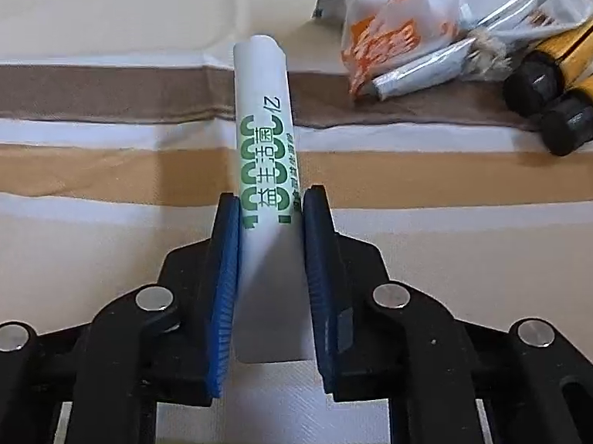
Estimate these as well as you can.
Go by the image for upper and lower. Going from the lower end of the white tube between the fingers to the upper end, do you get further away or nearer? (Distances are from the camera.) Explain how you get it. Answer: Ends: upper column 259, row 34; lower column 279, row 362
Axis, lower to upper (right, down, forward): [-0.08, -0.95, 0.30]
Result: further away
